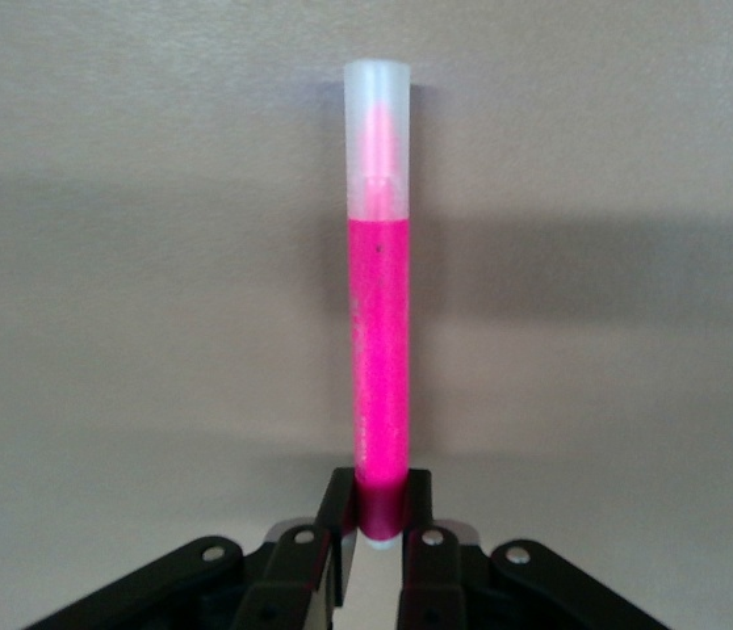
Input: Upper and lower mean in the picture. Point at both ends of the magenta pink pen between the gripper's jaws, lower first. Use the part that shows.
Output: (x=382, y=542) and (x=377, y=60)
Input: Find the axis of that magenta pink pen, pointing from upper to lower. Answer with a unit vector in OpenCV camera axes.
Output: (0.02, 0.95, 0.30)
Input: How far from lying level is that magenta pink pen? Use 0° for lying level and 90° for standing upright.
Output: 1°.
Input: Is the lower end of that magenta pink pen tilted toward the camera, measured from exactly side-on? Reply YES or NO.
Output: NO
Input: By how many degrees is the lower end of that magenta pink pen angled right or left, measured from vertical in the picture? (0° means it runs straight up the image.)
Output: 1° right.
